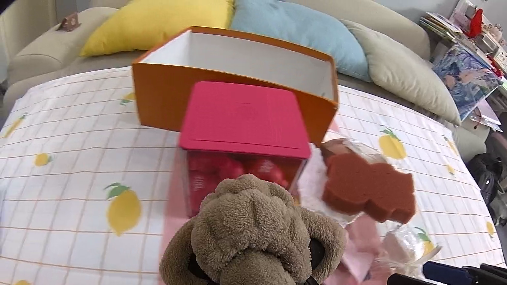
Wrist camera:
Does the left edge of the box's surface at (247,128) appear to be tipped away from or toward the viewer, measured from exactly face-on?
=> toward
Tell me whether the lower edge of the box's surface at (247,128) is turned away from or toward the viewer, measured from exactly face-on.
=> toward
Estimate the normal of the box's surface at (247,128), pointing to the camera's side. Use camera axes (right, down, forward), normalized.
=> [0.17, -0.72, -0.67]
